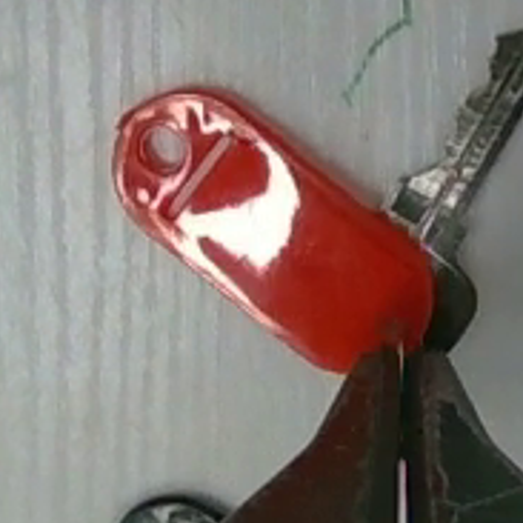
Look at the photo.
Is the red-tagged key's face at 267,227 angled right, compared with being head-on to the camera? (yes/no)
No.
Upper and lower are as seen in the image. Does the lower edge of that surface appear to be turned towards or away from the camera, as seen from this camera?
Away from the camera.
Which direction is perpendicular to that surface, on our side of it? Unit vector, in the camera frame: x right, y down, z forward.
[-0.25, 0.29, -0.92]
